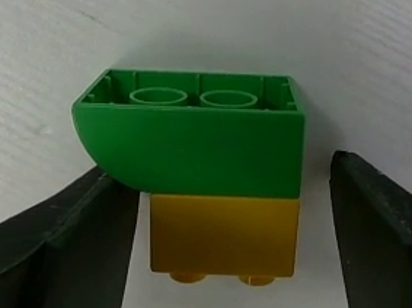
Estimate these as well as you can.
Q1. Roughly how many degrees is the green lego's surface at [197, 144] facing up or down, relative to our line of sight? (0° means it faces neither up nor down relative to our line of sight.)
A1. 25 degrees down

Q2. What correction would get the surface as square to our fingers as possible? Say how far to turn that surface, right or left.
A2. turn it 2 degrees right

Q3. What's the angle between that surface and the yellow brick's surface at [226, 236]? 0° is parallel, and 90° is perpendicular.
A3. 2 degrees

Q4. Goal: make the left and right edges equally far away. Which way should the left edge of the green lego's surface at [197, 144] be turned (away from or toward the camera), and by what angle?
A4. turn it 7 degrees toward the camera

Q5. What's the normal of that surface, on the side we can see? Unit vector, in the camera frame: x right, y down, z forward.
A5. x=-0.09, y=0.43, z=-0.90

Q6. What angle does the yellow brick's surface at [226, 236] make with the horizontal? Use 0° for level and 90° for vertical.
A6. 3 degrees

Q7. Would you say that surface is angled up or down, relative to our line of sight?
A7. down

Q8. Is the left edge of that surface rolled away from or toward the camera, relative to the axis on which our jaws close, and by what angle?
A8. 1 degree away from the camera

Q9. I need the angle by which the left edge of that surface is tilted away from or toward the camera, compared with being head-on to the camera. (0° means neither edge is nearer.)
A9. 2 degrees away from the camera

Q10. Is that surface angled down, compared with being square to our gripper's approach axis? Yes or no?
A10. no

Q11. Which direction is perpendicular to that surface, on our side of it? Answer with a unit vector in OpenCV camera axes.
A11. x=-0.07, y=0.41, z=-0.91

